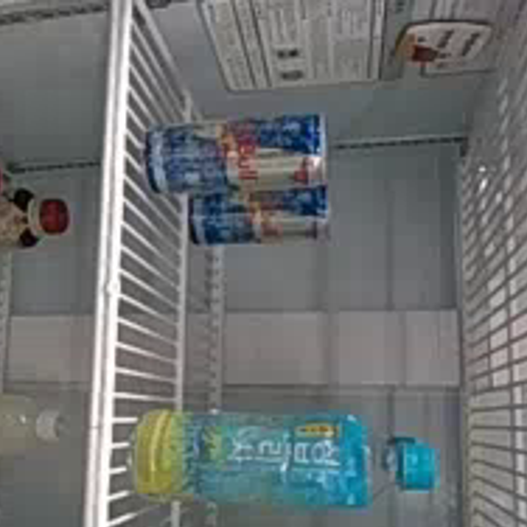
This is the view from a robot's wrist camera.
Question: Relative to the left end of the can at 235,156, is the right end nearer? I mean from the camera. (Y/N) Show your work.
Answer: Ends: right 326,151; left 146,161
Axis, left to right (right, down, forward): (0.99, -0.01, -0.16)
Result: Y

